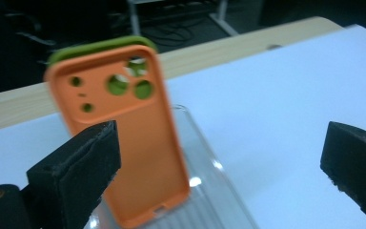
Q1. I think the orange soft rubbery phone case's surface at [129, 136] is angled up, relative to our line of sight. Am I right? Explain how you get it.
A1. Normal (right, down, forward): (0.35, 0.26, -0.90)
Result: nope

